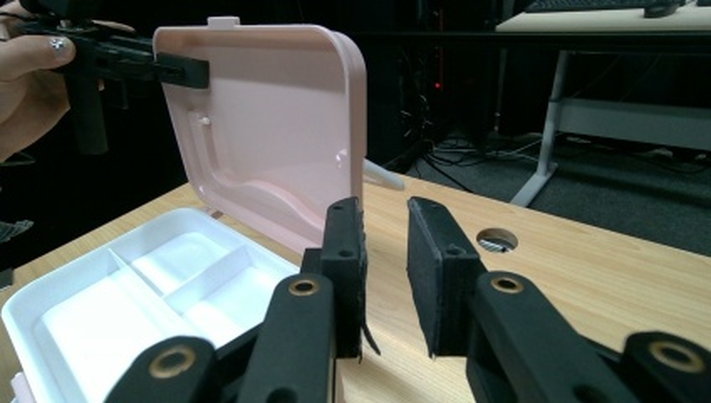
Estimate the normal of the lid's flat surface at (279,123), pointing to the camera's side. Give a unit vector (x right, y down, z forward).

[-0.64, 0.40, -0.66]

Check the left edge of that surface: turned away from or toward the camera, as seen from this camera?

away

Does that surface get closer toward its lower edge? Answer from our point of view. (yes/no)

no

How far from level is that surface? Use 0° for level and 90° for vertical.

84 deg

